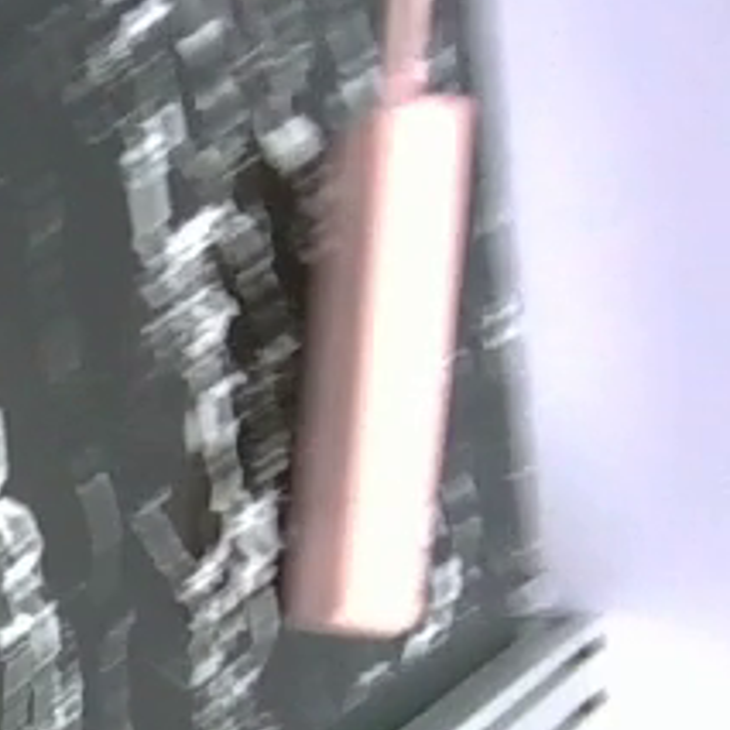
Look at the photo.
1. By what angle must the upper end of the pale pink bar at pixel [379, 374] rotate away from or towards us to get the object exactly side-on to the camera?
Turn it 11° towards us
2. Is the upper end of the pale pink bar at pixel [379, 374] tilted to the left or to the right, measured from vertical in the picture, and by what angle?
9° right
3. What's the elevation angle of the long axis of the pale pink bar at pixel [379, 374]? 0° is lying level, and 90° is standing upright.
3°
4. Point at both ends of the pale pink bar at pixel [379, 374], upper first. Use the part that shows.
[421, 97] and [338, 633]
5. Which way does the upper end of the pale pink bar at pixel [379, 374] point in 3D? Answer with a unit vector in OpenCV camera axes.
[0.11, -0.98, 0.19]
